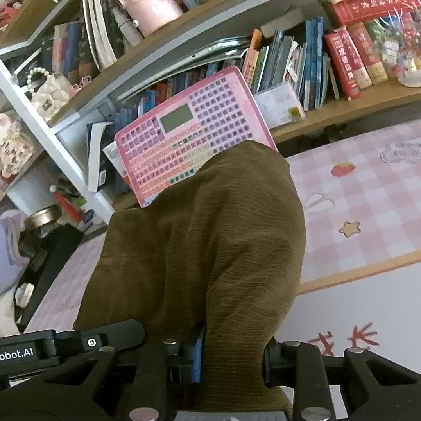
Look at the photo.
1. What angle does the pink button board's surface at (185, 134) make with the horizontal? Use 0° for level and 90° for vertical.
63 degrees
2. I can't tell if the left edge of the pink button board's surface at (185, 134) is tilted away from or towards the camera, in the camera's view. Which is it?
away
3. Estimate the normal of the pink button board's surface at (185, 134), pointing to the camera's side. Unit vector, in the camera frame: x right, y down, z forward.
x=-0.34, y=0.14, z=-0.93
